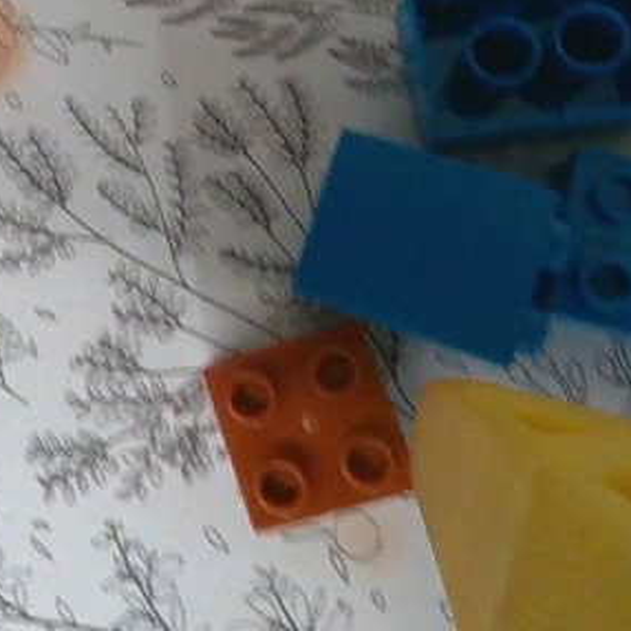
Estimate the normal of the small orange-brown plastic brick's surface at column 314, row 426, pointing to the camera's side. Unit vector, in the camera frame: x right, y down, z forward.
(-0.01, -0.05, -1.00)
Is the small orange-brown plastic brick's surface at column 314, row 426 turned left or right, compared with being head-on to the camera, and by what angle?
1° left.
